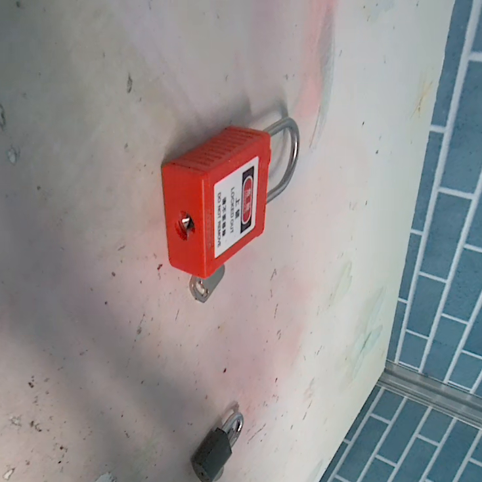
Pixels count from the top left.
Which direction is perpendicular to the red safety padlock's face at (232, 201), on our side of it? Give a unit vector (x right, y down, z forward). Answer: x=0.83, y=0.26, z=-0.49
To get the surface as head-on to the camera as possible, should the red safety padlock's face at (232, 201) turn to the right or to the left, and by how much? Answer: turn it 57 degrees left
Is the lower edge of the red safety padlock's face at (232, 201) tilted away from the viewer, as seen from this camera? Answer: yes
